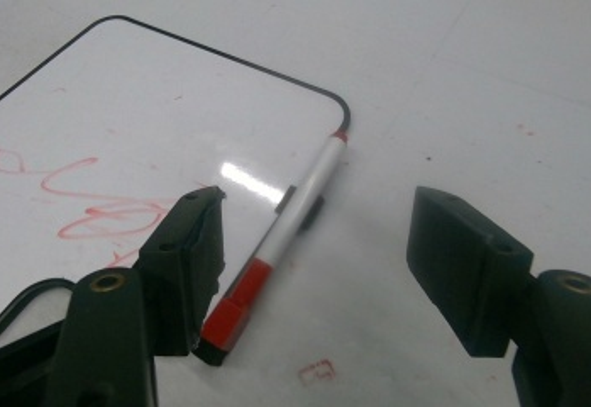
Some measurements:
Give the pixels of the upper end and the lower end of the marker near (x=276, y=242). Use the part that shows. (x=345, y=132) and (x=202, y=359)
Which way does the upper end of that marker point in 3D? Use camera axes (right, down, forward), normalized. x=0.49, y=-0.77, z=0.41
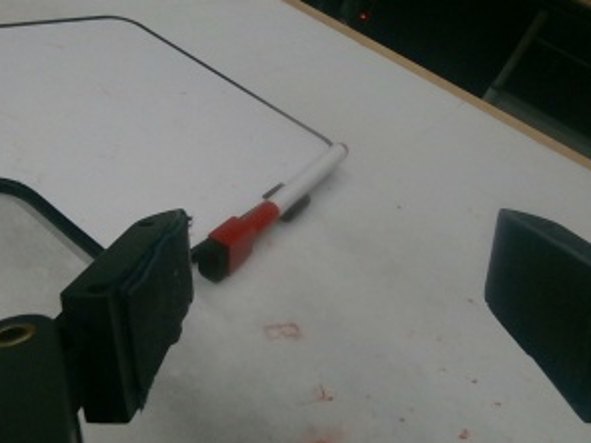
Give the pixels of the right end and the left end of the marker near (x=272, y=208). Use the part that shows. (x=346, y=147) and (x=198, y=270)
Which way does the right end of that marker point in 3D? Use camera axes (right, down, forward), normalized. x=0.49, y=-0.46, z=0.73
